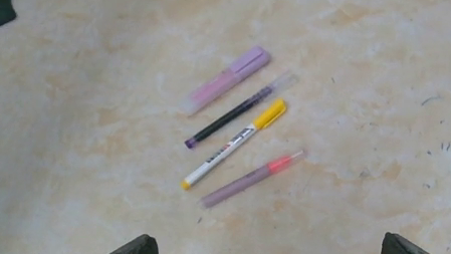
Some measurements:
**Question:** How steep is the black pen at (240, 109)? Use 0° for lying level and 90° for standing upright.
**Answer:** 2°

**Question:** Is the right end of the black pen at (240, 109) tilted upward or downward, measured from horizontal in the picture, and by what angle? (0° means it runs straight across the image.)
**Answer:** 34° up

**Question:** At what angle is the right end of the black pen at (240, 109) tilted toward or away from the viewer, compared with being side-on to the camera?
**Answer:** 5° away

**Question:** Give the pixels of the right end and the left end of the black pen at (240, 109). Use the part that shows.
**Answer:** (294, 74) and (186, 145)

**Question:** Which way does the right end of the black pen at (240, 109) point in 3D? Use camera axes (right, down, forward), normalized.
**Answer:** [0.83, -0.56, 0.03]

